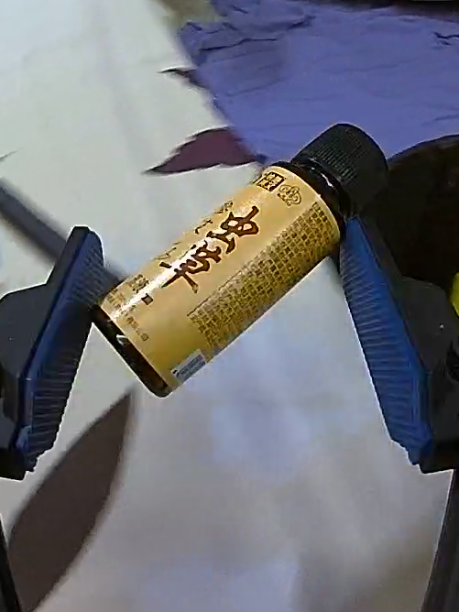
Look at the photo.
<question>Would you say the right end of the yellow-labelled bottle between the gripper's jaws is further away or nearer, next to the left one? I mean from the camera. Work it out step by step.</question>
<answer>Ends: right 370,138; left 126,363
Axis, left to right (right, down, forward): x=0.71, y=-0.66, z=0.25
Result: further away</answer>
